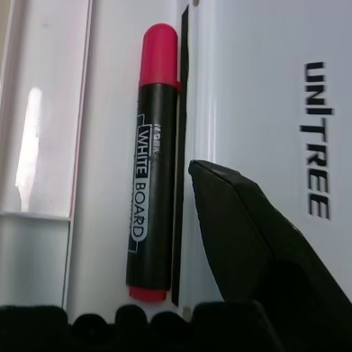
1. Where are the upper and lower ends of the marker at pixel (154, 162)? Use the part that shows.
(161, 23) and (146, 302)
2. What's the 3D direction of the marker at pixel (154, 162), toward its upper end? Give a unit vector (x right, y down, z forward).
x=0.05, y=-0.99, z=0.14
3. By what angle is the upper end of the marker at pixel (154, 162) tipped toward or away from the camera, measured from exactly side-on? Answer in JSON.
{"direction": "away", "degrees": 12}
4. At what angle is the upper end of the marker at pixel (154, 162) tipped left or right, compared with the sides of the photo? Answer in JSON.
{"direction": "right", "degrees": 3}
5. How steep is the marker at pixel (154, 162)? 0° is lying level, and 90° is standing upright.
0 degrees.
